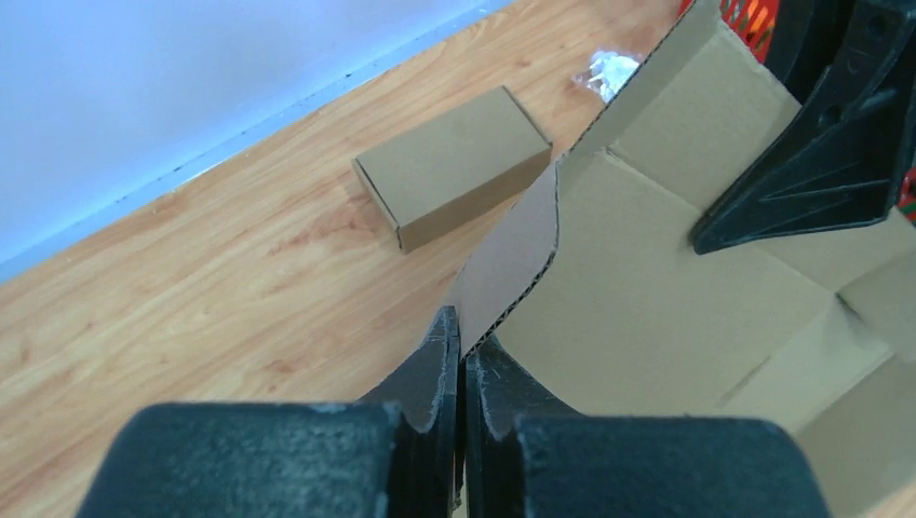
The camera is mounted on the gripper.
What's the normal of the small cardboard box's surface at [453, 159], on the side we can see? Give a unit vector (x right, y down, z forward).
(0.00, -0.34, -0.94)
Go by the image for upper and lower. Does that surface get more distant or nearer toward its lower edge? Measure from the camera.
Nearer
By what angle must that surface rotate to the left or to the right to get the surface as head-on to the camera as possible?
0 deg
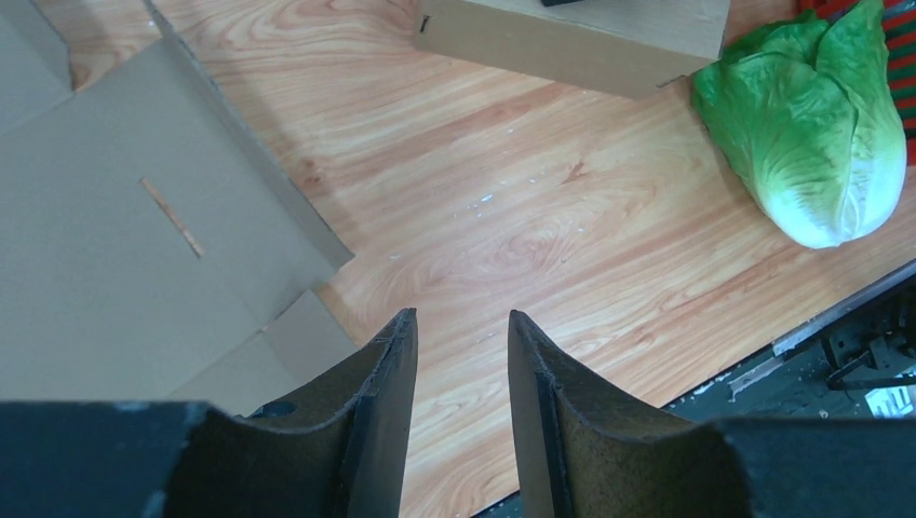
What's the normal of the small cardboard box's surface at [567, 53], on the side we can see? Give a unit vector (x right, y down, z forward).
(-0.14, 0.99, 0.05)
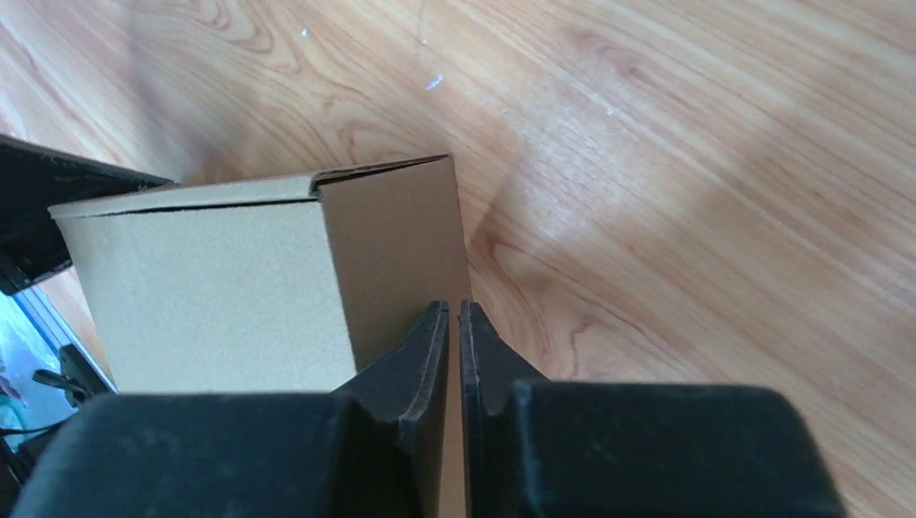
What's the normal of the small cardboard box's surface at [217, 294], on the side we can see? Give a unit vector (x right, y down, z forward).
(-0.49, 0.31, -0.82)
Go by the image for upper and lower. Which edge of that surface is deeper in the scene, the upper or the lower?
The lower edge
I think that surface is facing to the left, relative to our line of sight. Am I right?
Yes
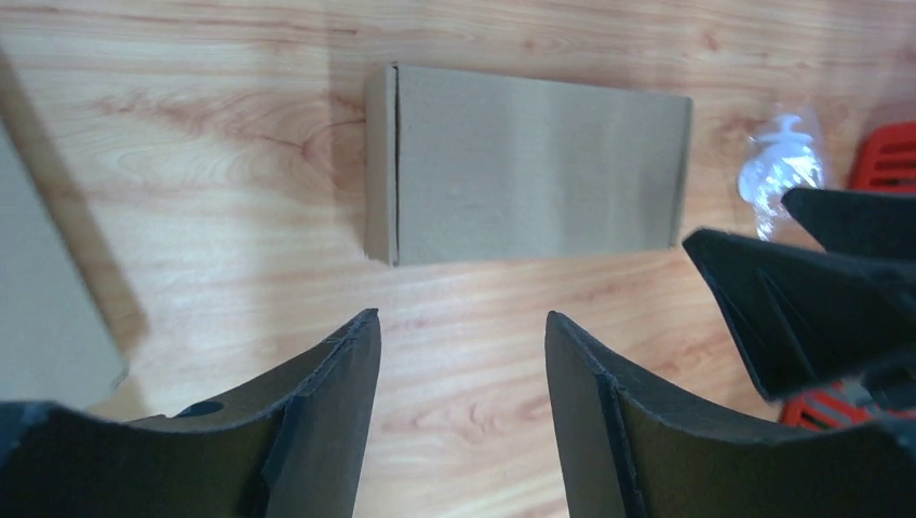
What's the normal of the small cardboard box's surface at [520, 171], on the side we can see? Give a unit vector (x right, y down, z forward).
(0.37, 0.23, -0.90)
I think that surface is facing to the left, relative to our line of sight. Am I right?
No
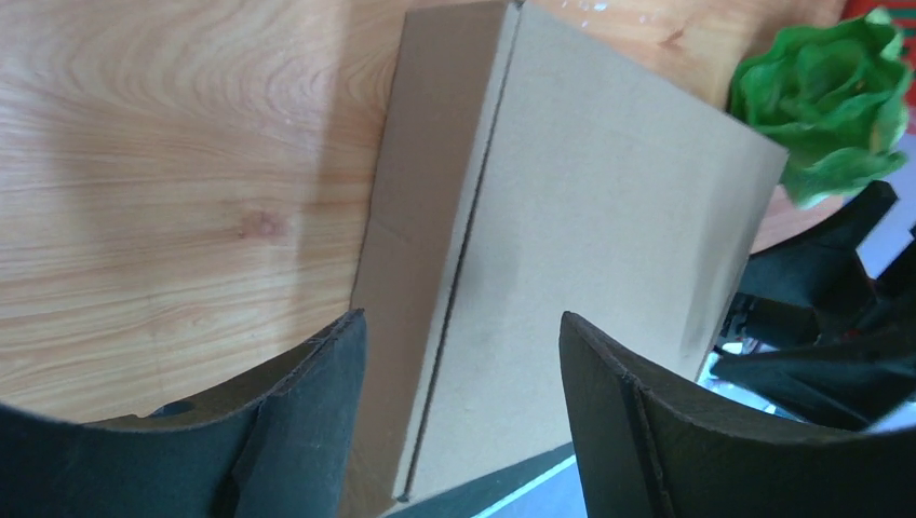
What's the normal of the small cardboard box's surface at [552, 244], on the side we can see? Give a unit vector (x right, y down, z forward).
(0.60, 0.33, -0.73)
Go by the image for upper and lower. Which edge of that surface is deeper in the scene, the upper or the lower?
The lower edge
